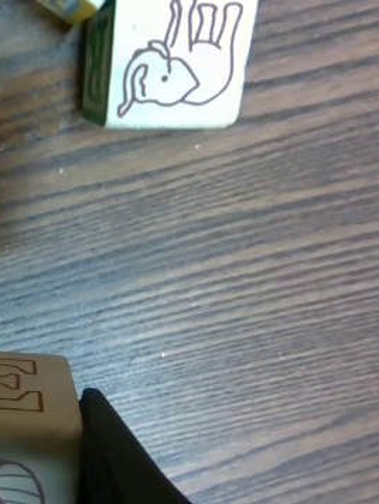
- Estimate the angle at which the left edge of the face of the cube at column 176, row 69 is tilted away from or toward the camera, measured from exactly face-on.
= 21° toward the camera
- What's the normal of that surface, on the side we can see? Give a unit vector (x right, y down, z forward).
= [0.37, 0.34, -0.86]
